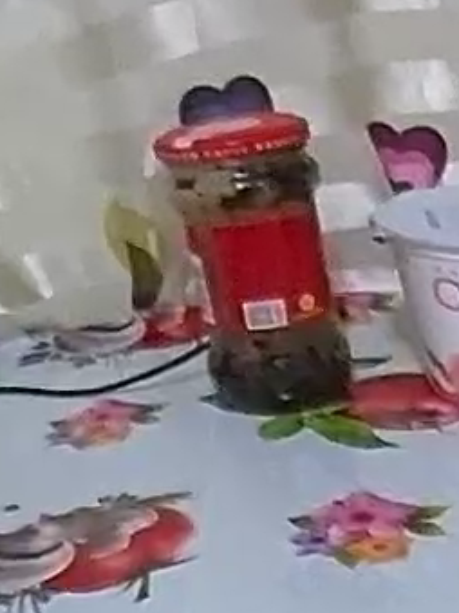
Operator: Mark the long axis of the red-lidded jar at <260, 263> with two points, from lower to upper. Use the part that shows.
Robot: <292, 411> and <225, 117>
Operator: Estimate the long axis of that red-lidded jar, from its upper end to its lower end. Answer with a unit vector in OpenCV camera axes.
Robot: x=0.19, y=0.93, z=0.32
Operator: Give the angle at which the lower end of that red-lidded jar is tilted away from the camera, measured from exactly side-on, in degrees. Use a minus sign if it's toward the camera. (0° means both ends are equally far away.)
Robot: 17
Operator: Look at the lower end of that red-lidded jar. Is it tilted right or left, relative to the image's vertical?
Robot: right
